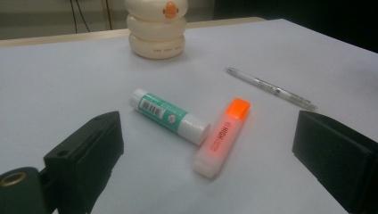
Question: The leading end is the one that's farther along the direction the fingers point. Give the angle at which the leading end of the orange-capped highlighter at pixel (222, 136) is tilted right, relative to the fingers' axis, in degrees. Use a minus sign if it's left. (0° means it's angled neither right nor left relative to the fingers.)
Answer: 31

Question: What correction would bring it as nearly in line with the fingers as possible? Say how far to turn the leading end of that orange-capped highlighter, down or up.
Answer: Turn it 21° down

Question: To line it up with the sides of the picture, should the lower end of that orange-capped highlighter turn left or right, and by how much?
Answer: Turn it 30° right

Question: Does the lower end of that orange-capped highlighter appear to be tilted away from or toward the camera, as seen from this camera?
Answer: Toward

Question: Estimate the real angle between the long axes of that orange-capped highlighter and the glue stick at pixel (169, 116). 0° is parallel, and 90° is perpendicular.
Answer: 88°

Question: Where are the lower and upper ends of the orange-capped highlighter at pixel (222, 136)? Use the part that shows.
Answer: (201, 174) and (243, 99)

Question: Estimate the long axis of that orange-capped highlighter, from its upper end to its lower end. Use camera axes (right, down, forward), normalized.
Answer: (-0.49, 0.55, -0.68)

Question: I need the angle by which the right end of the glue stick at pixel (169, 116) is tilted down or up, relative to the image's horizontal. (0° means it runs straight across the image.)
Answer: 28° down

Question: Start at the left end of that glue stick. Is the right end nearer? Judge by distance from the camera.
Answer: Yep

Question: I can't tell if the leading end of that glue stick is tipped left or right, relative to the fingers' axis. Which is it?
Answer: Left

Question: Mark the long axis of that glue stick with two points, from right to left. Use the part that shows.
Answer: (206, 135) and (131, 96)

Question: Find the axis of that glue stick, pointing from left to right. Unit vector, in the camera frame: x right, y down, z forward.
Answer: (0.85, 0.42, -0.32)

